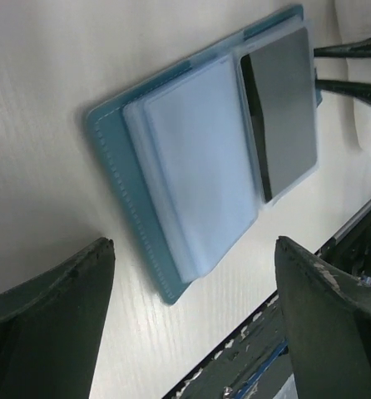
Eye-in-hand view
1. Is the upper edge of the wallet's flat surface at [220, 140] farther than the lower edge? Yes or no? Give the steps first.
Normal (right, down, forward): [0.67, 0.24, -0.71]
Result: No
